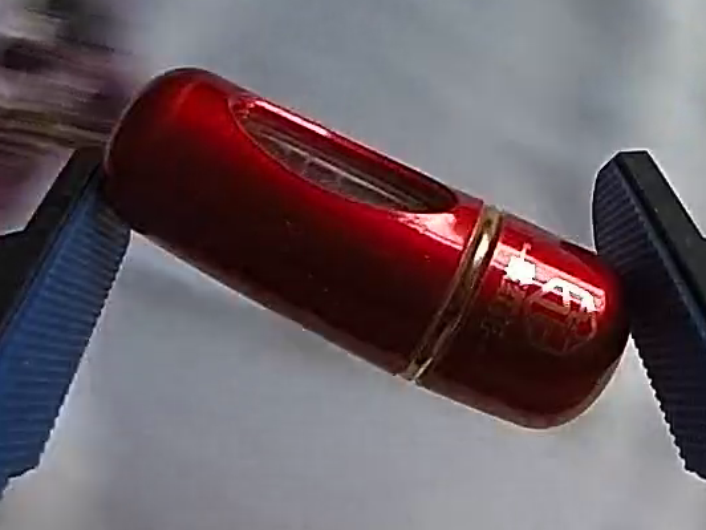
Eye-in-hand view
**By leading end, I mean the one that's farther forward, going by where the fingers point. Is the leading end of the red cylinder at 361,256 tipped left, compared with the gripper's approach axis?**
yes

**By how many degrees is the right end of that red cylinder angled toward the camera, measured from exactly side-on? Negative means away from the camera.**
0

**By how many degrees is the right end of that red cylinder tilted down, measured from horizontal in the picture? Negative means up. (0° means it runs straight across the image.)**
28

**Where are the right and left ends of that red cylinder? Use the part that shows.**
610,375 and 121,117

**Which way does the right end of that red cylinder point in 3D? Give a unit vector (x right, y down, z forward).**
x=0.88, y=0.48, z=0.00

